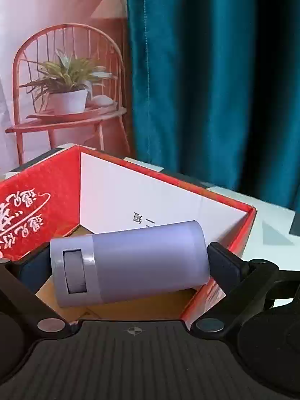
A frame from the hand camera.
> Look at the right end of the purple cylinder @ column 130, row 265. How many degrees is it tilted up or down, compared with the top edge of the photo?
up by 9 degrees
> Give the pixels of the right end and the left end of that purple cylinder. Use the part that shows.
column 207, row 250 and column 52, row 275
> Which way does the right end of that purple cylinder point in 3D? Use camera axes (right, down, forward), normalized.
(0.97, -0.14, 0.18)
